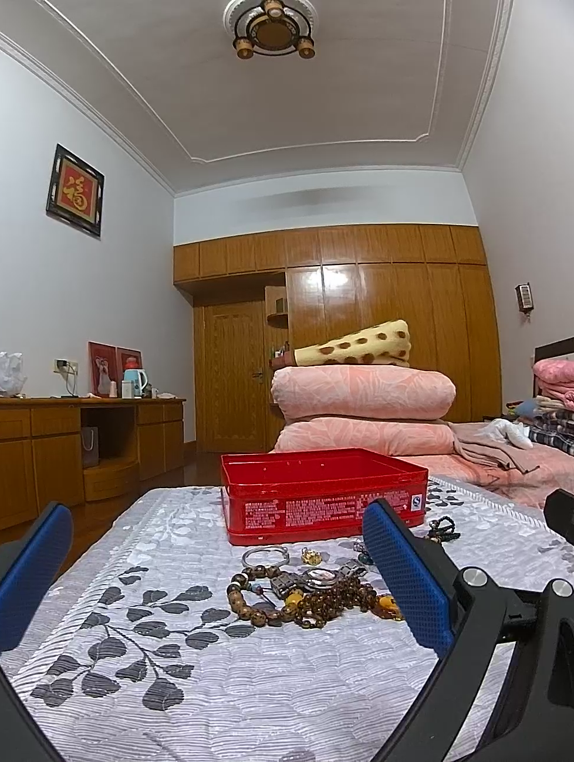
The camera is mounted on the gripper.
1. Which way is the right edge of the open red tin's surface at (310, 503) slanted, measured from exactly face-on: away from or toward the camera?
away from the camera
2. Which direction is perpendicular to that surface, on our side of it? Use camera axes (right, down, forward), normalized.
x=0.22, y=-0.07, z=-0.97
